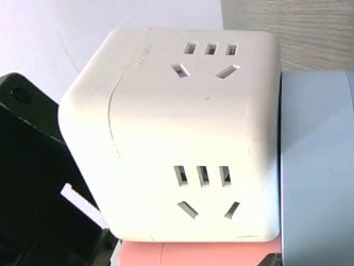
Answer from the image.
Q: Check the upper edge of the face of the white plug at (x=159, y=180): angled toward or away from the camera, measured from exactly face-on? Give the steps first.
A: Normal (right, down, forward): (-0.20, 0.53, -0.82)
Result: toward
